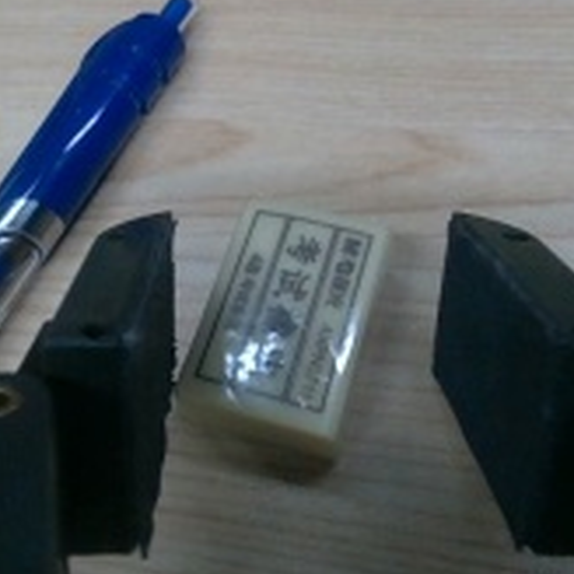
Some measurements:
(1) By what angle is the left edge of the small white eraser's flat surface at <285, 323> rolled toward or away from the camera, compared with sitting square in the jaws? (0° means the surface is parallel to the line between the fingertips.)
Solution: 7° away from the camera
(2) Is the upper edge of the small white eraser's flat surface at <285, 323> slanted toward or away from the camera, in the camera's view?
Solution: away from the camera
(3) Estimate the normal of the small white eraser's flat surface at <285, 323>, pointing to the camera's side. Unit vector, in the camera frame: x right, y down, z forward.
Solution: x=-0.05, y=-0.43, z=-0.90
